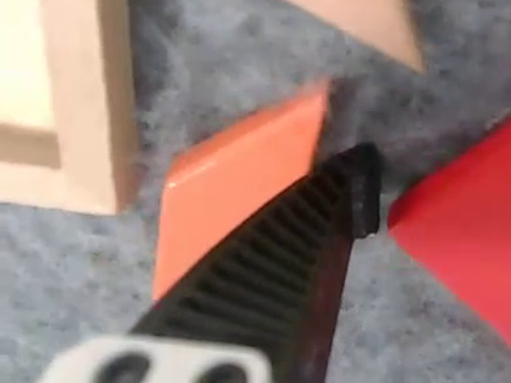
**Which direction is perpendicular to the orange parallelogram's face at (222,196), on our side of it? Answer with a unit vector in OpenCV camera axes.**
(-0.25, 0.60, -0.76)

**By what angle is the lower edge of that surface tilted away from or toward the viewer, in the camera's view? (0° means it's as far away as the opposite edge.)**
Away by 39 degrees.

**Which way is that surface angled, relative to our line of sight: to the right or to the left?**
Left.

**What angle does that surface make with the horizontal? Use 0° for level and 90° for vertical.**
1 degree.

